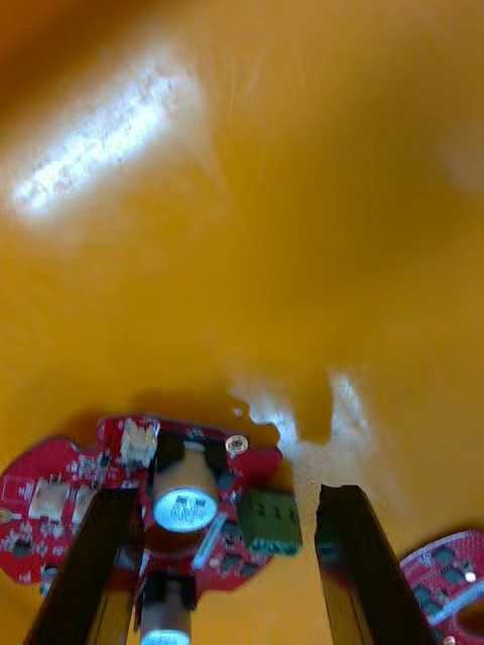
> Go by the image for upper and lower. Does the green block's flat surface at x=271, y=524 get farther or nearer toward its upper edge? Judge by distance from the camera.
Farther
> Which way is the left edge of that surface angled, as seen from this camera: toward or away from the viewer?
Toward the viewer
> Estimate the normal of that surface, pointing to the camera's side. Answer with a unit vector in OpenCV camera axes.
[0.37, -0.70, -0.61]
